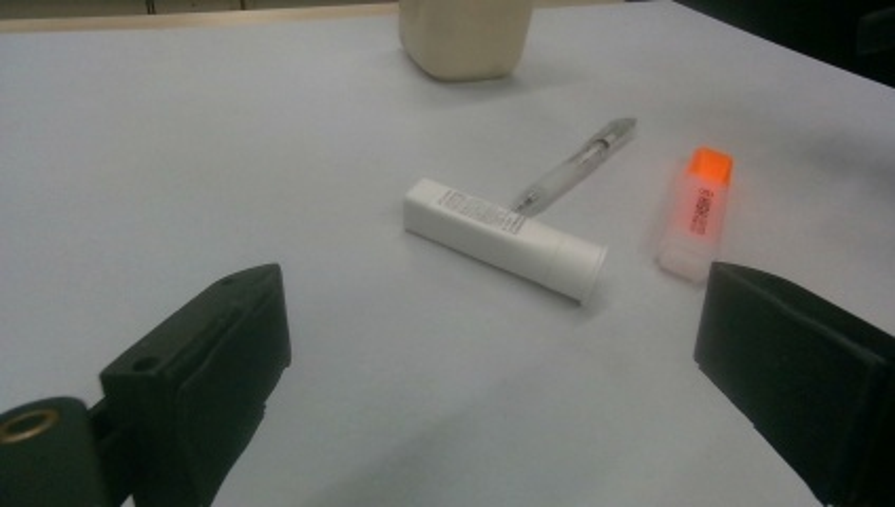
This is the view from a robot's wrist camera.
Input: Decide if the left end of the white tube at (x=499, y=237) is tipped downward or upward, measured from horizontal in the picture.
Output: Up.
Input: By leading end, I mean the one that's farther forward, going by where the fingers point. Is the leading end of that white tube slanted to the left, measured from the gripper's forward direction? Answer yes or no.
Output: Yes.
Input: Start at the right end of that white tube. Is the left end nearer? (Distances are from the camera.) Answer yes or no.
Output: No.
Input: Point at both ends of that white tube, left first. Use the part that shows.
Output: (x=404, y=200) and (x=598, y=276)
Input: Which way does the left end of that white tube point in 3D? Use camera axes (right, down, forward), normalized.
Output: [-0.88, -0.37, 0.30]
